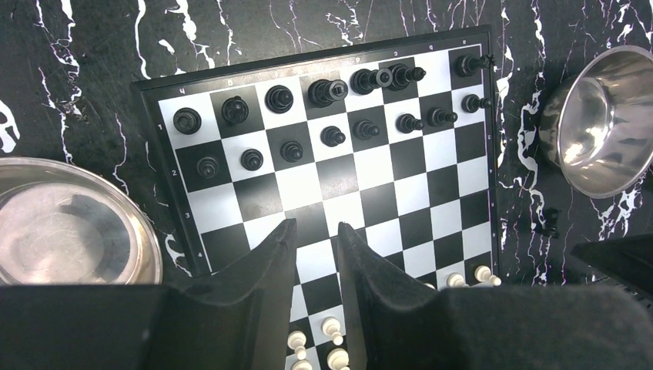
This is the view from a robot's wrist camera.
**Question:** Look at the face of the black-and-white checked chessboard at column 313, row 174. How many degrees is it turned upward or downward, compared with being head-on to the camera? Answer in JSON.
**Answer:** {"direction": "down", "degrees": 10}

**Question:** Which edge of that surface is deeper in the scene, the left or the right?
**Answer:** Right.

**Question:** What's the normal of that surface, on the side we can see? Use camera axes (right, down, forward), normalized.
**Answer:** x=0.30, y=0.20, z=-0.93

